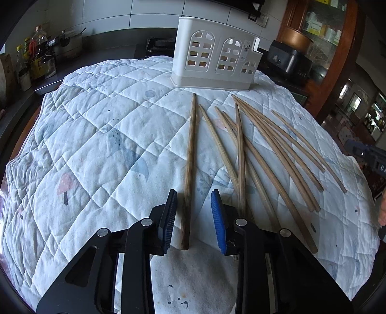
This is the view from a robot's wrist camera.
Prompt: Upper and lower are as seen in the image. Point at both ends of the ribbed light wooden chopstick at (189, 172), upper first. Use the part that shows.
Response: (195, 93) and (184, 250)

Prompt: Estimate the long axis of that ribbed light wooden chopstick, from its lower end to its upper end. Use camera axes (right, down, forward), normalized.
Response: x=0.05, y=-0.78, z=0.62

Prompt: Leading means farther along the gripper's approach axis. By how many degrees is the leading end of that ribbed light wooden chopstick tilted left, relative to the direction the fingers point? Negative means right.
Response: -3

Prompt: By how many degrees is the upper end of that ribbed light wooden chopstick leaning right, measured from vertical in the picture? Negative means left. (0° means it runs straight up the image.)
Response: 4

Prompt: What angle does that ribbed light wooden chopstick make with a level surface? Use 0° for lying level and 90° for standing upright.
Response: 1°.

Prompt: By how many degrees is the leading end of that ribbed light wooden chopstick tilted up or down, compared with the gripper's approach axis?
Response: 36° up.

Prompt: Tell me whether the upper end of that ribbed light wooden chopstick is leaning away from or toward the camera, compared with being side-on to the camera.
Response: Away.

